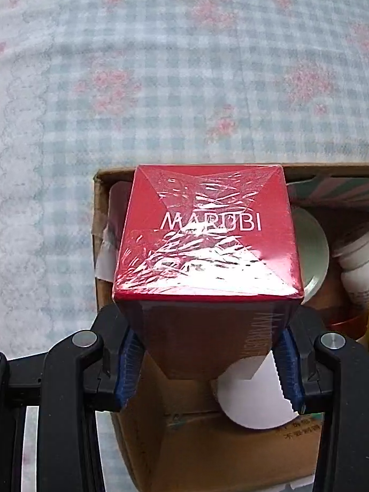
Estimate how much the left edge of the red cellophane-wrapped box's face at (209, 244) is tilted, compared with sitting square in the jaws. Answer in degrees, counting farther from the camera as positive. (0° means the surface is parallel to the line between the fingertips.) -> 2
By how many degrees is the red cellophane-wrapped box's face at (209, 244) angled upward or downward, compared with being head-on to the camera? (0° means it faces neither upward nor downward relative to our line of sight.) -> Upward by 29°.
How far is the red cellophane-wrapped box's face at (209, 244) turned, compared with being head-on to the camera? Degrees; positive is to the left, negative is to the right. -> 1
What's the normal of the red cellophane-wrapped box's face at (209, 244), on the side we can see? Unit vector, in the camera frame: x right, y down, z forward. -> [-0.08, -0.48, -0.87]
